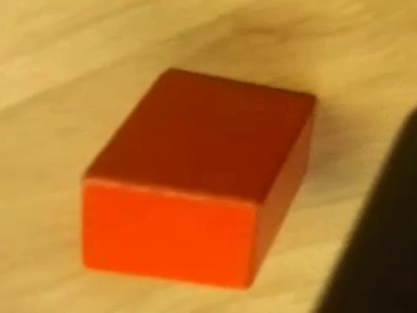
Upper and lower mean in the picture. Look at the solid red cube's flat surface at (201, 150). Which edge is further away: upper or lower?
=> upper
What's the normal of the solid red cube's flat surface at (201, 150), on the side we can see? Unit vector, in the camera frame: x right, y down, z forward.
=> [-0.01, -0.67, -0.74]
